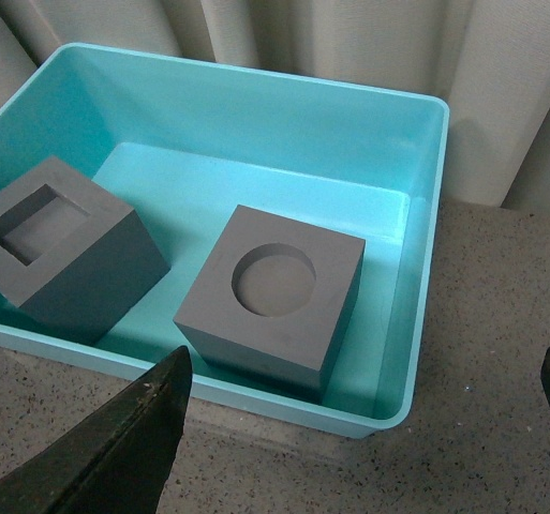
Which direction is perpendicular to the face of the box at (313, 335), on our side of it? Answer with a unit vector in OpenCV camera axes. [-0.09, -0.54, -0.84]
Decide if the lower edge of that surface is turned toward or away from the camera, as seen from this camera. toward
